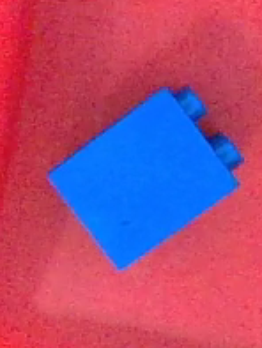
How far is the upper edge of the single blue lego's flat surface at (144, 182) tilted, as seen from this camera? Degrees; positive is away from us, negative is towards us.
-7
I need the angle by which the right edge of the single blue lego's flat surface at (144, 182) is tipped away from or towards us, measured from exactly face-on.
Towards by 1°.
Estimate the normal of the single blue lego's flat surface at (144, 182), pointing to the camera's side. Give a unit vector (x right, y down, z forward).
x=-0.04, y=0.10, z=-0.99
